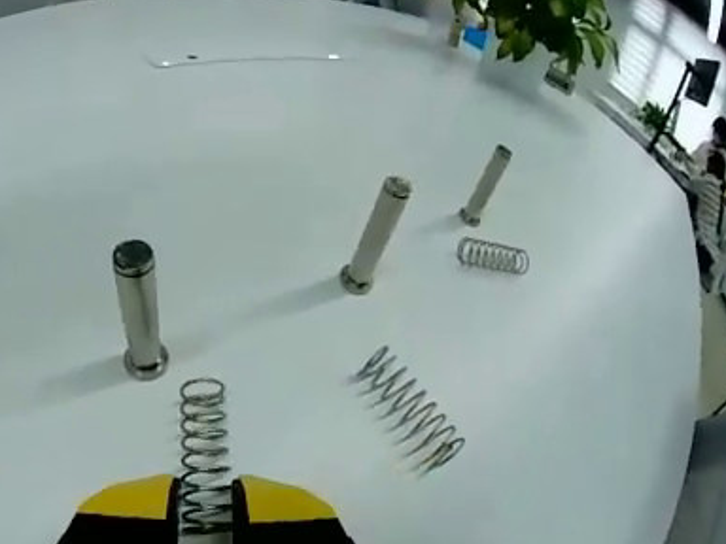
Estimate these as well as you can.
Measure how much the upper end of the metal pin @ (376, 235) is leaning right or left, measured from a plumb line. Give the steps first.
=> Ends: upper (400, 177); lower (350, 292)
Axis, lower to upper (right, down, forward): (0.32, -0.67, -0.67)
Up: (0.33, -0.67, -0.66)
Result: 0°
